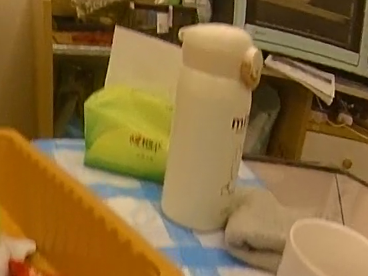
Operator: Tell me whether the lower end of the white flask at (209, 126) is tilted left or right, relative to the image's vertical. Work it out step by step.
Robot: Ends: lower (189, 228); upper (223, 23)
Result: left
